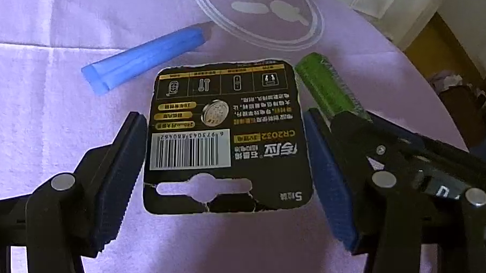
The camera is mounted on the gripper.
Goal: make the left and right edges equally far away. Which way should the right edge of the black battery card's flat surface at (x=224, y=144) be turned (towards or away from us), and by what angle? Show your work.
Normal (right, down, forward): [-0.13, -0.42, -0.90]
Result: turn it 11° away from us
